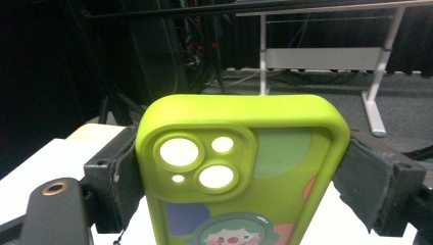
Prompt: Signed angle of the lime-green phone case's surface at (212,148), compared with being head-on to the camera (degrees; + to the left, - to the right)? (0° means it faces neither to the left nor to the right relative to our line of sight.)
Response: -4

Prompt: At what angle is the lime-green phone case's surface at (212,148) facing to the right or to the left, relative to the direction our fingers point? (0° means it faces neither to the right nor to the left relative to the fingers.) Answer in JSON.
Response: {"direction": "right", "degrees": 4}

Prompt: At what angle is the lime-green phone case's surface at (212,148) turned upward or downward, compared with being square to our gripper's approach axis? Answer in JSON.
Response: {"direction": "down", "degrees": 11}

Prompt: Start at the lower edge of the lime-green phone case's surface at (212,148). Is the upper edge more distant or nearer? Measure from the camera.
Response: Nearer.

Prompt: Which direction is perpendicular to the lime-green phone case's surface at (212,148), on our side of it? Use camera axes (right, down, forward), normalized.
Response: [0.08, 0.49, -0.87]

